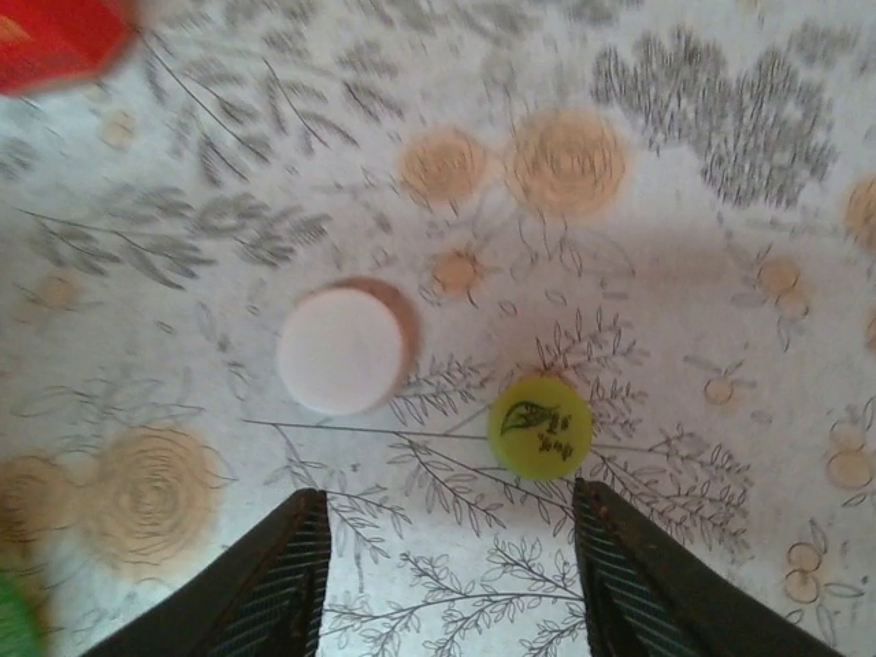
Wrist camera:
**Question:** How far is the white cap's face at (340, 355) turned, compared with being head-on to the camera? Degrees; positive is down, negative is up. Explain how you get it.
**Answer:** Normal (right, down, forward): [-0.06, -0.21, -0.98]
Result: -10

